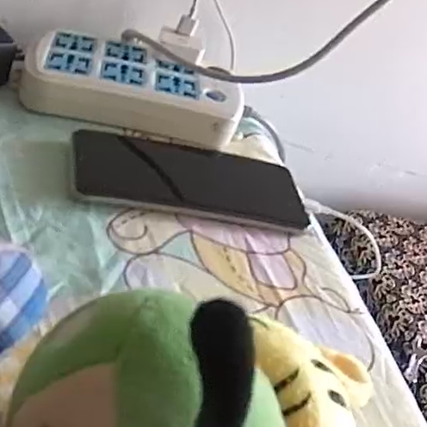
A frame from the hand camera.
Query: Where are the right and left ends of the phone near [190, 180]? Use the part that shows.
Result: [313, 209] and [67, 159]
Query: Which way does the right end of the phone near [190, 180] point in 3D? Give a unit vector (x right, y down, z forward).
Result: x=0.93, y=0.20, z=0.29
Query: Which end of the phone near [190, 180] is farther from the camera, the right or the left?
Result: Right.
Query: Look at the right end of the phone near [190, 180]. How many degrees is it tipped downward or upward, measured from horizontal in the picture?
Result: Down by 12°.
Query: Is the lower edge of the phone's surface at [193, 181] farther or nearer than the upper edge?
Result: Nearer.
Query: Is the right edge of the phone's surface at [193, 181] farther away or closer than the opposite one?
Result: Farther away.
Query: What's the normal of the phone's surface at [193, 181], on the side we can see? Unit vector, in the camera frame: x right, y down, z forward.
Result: x=0.34, y=-0.75, z=-0.57
